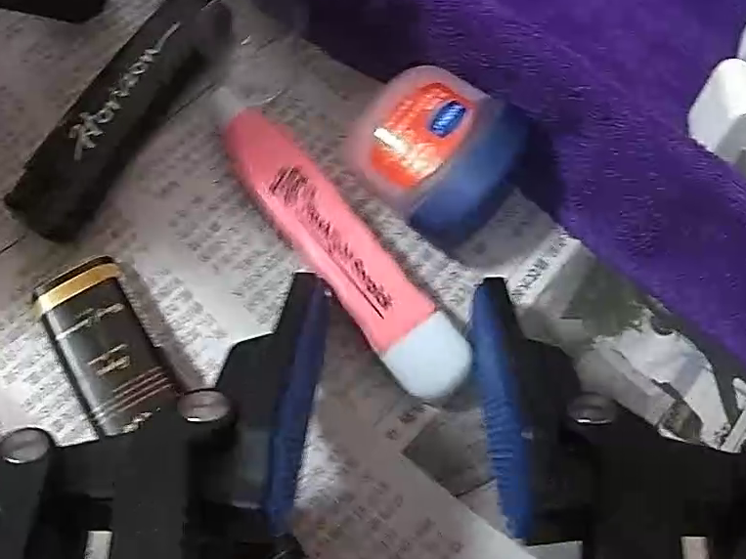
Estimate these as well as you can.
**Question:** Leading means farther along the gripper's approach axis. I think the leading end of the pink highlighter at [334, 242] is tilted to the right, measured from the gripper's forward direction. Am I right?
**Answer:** no

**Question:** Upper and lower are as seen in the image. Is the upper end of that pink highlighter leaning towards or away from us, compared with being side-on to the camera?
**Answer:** away

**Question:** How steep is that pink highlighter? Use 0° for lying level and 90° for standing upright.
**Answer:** 4 degrees

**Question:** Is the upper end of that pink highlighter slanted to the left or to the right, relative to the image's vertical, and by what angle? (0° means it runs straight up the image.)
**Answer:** 39 degrees left

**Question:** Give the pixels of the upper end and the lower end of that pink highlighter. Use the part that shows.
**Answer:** [215, 92] and [458, 387]

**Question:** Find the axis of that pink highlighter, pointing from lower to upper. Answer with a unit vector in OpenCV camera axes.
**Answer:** [-0.61, -0.73, 0.30]

